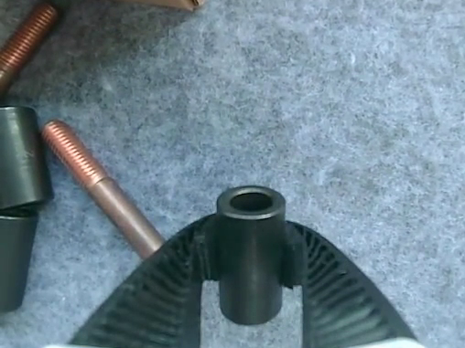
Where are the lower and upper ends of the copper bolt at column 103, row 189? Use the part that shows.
column 155, row 251 and column 48, row 123
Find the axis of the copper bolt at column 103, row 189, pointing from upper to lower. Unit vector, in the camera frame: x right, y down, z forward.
(0.65, 0.75, -0.14)
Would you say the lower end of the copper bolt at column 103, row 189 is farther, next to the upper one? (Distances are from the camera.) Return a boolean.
False
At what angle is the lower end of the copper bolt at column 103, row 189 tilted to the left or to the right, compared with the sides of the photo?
Right by 40°.
